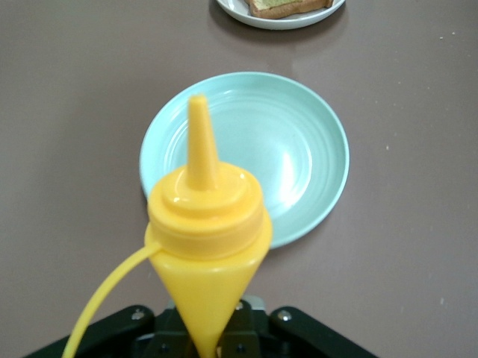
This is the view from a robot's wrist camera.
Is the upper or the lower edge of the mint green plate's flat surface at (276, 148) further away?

upper

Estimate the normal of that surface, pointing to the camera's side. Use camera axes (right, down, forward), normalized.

(-0.11, -0.40, -0.91)

